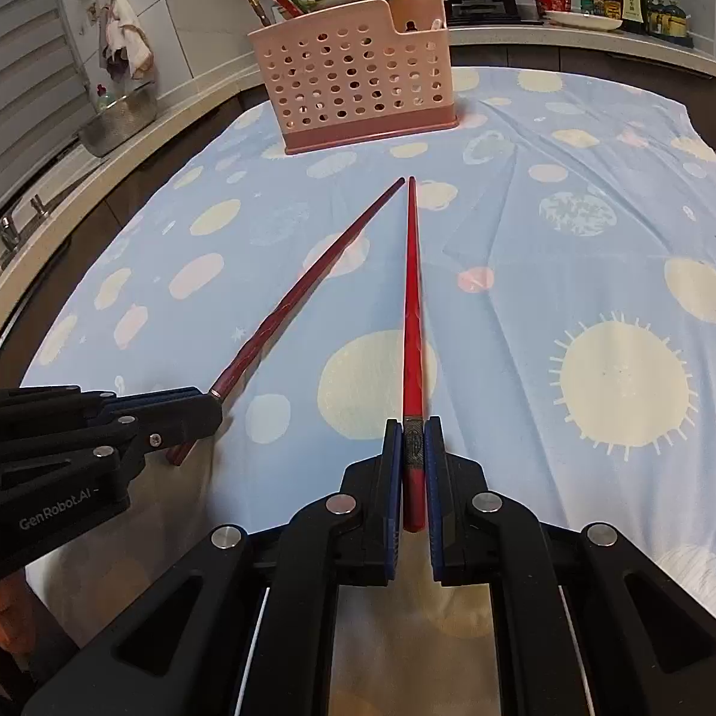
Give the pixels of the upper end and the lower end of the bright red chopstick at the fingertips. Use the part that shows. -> [412, 176] and [414, 531]
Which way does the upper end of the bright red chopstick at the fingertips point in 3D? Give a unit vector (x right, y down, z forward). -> x=0.10, y=-0.76, z=0.65
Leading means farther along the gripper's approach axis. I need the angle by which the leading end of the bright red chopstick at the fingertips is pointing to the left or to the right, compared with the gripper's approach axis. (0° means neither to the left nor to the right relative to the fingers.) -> 0 degrees
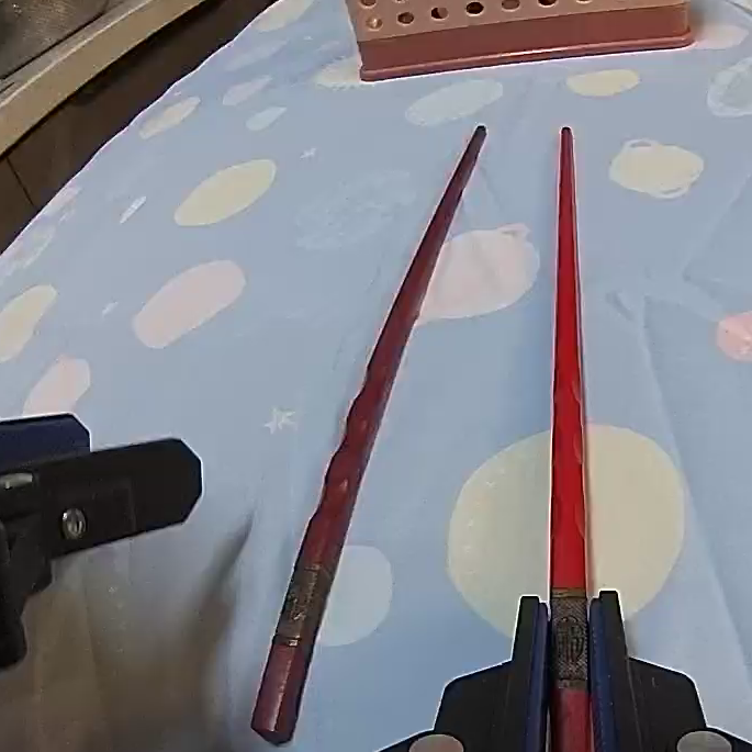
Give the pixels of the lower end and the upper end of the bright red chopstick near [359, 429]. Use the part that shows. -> [267, 741] and [483, 126]
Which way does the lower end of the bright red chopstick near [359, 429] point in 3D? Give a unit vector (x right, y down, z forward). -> x=-0.28, y=0.73, z=-0.62
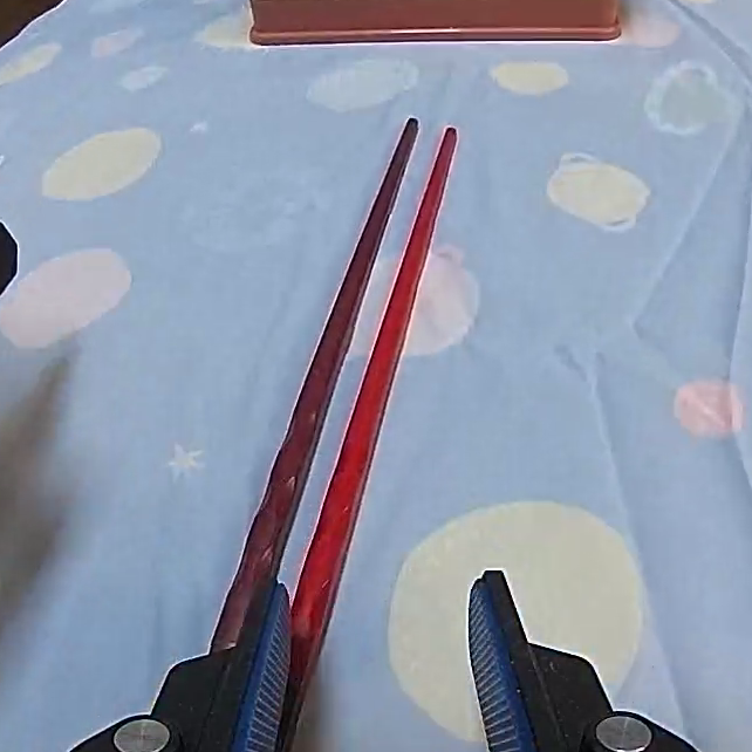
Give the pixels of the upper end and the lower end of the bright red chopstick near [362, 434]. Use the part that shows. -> [452, 128] and [274, 741]
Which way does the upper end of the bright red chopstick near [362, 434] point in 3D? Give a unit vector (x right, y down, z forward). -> x=0.22, y=-0.75, z=0.62
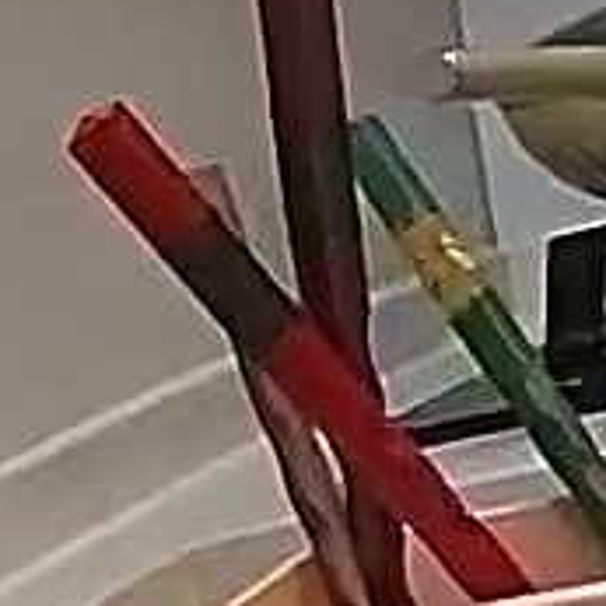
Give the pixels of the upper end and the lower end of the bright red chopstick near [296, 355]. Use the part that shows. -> [86, 114] and [511, 601]
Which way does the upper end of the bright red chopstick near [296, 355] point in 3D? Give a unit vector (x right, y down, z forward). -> x=-0.64, y=-0.74, z=-0.23
